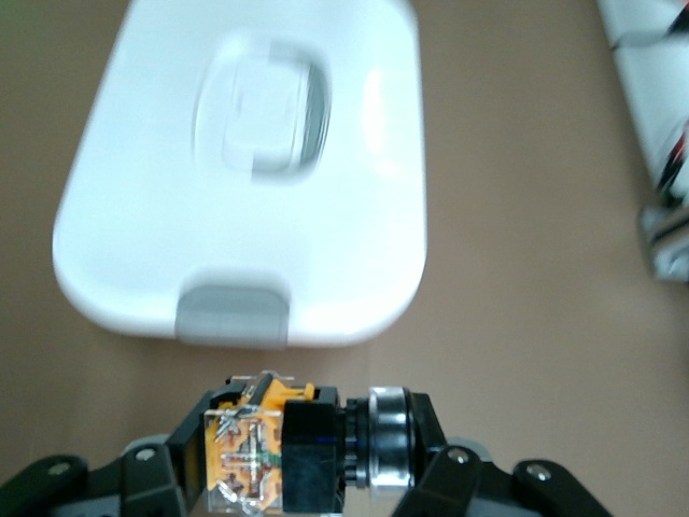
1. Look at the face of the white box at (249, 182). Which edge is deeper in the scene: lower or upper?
Upper.
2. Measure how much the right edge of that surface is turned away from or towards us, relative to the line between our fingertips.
Away by 5 degrees.
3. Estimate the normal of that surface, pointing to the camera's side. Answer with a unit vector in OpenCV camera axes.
x=0.09, y=-0.40, z=-0.91
